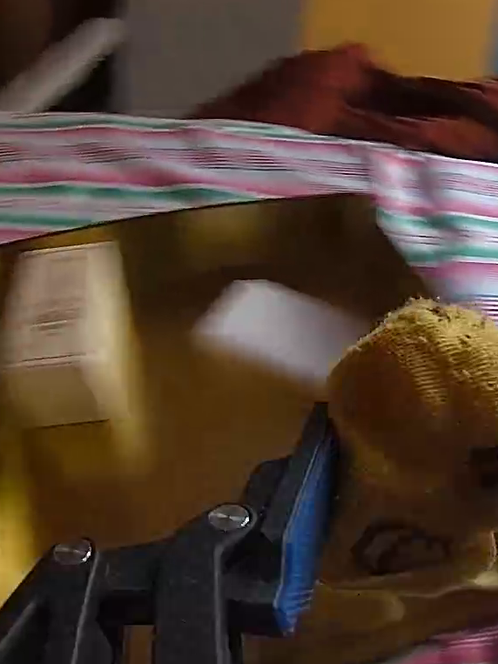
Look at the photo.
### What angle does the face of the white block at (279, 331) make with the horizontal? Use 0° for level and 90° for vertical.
3 deg

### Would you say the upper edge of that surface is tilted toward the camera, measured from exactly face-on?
No

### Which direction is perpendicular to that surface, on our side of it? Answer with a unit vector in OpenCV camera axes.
[-0.04, -0.66, -0.75]

